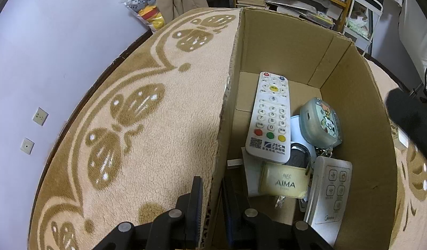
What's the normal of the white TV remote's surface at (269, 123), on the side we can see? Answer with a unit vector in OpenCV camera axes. x=-0.03, y=-0.67, z=-0.74
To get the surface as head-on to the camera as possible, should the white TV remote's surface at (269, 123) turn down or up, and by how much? turn it down by 44°
